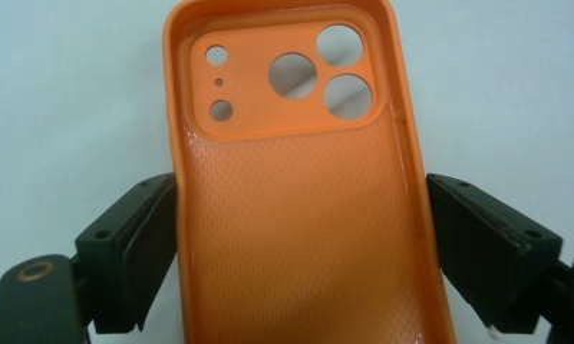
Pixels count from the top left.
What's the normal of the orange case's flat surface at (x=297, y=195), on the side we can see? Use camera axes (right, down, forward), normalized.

x=0.06, y=-0.16, z=-0.99

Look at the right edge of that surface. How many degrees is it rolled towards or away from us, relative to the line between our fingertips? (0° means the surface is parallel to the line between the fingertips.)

0 degrees

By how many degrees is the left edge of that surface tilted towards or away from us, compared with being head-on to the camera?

towards by 5 degrees

